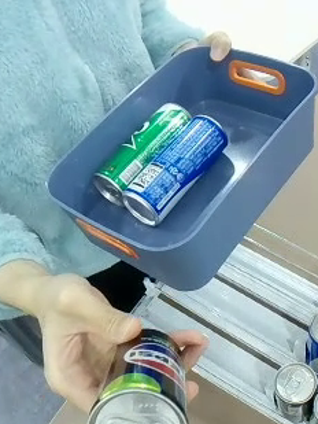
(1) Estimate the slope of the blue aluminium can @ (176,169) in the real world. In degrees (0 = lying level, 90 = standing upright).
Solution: 0°.
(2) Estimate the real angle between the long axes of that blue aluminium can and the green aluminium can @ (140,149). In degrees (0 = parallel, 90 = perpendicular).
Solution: 2°.
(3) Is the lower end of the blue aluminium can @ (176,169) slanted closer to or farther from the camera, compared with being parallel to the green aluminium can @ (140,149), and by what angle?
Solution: Closer to the camera by 2°.
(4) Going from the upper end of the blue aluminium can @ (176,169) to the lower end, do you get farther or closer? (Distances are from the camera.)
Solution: Closer.
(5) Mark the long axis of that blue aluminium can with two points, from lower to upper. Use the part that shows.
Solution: (135,216) and (219,124)
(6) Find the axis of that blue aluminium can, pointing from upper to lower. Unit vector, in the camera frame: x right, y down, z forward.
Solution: [-0.61, 0.71, -0.35]
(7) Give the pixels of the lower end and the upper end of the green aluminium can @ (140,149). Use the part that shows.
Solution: (99,192) and (182,107)
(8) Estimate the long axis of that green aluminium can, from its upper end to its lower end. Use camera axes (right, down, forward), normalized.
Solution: [-0.63, 0.71, -0.32]
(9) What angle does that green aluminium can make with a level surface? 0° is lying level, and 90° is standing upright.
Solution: 2°.
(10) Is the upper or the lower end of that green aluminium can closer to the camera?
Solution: The lower end.
